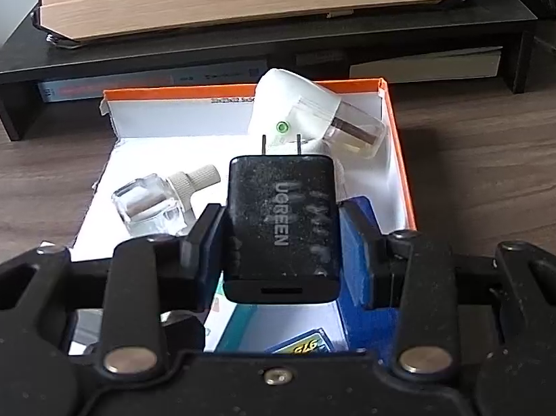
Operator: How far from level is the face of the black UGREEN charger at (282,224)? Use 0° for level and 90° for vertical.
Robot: 10°.
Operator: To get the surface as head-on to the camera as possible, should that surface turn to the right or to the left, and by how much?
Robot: Turn it right by 2°.
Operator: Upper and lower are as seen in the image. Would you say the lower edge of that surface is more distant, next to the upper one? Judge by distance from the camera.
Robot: No.
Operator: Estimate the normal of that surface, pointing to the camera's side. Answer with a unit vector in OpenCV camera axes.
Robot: (-0.04, -0.53, -0.85)
